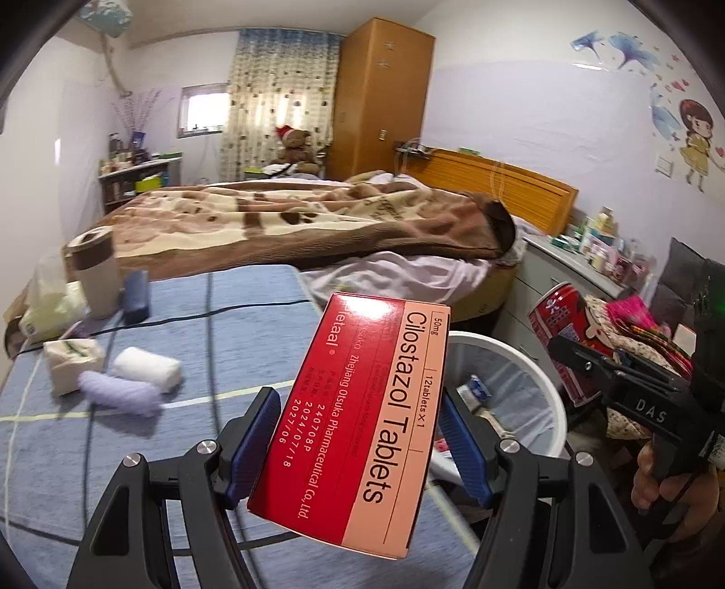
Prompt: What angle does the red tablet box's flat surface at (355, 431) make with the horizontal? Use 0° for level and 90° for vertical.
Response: 21°

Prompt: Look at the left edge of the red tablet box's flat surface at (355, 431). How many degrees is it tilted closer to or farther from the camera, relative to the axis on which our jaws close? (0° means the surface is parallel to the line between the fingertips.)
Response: farther by 7°

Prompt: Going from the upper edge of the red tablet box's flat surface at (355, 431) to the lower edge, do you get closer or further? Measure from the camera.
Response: closer

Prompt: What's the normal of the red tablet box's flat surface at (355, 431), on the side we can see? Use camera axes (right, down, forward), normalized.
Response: x=-0.09, y=-0.68, z=-0.72

